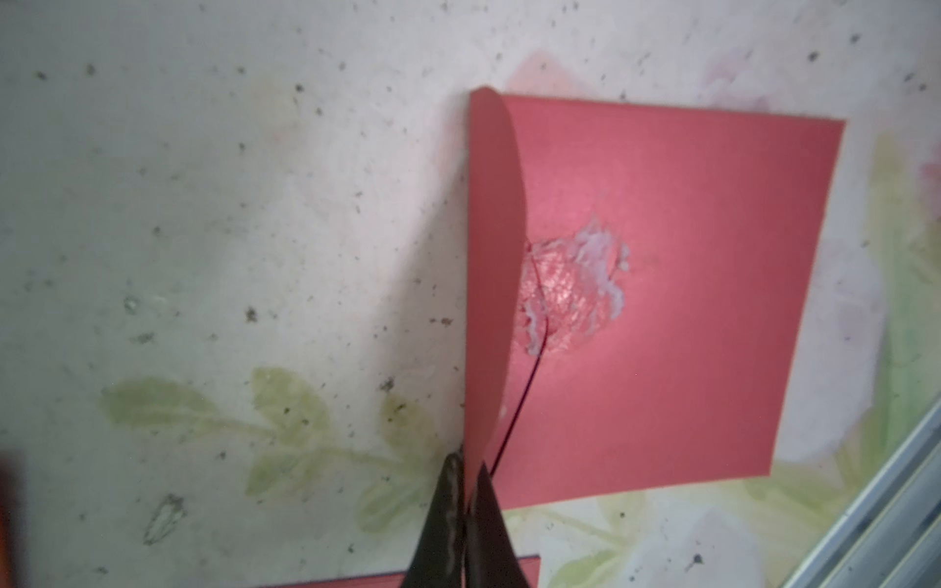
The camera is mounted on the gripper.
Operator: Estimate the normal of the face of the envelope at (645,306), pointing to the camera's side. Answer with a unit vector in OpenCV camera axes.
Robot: (0.18, 0.21, -0.96)
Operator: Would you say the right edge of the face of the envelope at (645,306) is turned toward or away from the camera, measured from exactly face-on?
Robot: Away
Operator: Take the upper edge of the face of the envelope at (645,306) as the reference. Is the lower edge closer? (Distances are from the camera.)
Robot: No
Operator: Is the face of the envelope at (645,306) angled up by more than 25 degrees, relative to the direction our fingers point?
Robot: No
